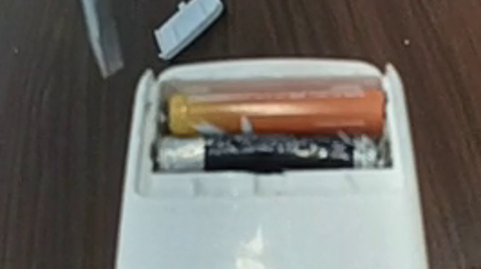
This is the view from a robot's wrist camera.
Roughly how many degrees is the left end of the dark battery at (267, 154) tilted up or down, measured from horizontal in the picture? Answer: Up by 1°
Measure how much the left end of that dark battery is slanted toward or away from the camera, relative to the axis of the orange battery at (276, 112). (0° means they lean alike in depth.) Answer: Away from the camera by 1°
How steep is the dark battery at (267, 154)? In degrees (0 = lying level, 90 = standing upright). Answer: 34°
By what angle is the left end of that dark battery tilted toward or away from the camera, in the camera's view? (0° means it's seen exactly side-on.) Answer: Away from the camera by 2°
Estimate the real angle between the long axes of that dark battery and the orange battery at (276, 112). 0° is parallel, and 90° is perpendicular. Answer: 1°
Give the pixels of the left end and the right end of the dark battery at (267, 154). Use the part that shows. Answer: (156, 153) and (378, 155)
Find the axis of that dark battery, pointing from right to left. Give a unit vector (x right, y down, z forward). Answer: x=-1.00, y=-0.01, z=0.08
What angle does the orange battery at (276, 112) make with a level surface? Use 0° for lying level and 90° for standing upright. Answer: 34°
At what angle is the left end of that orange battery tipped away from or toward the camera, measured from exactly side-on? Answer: 0°
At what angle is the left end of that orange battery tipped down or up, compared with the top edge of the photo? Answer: Down by 1°
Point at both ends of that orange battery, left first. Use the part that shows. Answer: (168, 113) and (384, 111)
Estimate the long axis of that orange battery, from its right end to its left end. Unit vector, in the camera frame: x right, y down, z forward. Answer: x=-1.00, y=0.01, z=0.07
